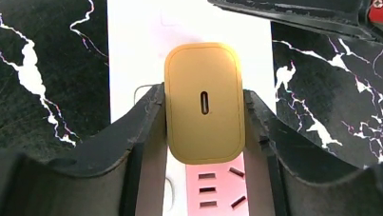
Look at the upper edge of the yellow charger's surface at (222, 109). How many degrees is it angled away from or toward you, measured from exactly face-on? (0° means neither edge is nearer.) toward by 3 degrees
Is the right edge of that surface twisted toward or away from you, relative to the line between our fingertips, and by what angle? away by 1 degree
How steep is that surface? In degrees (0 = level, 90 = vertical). 7 degrees
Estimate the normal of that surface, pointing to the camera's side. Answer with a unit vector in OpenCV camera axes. (-0.03, 0.04, -1.00)
